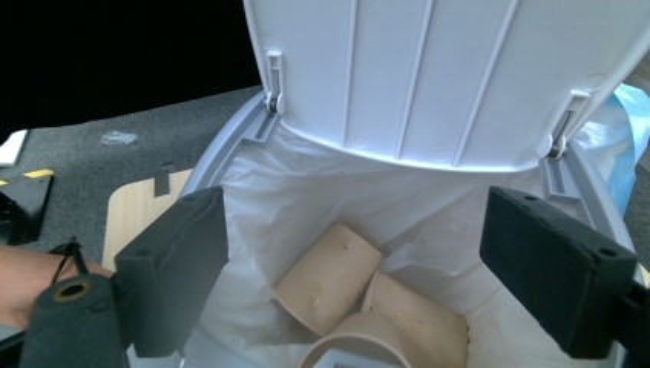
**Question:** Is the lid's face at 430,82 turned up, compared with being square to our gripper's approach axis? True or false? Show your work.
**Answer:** Normal (right, down, forward): (-0.26, 0.63, -0.74)
Fingers: (-0.01, -0.31, 0.95)
Result: False

